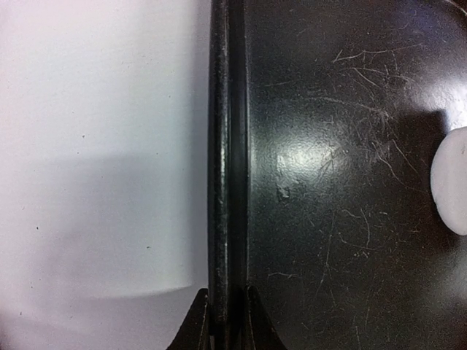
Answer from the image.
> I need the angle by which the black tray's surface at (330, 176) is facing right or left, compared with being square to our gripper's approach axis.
Left by 1 degree
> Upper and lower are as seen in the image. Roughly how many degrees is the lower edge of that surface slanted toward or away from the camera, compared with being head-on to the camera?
Toward by 1 degree
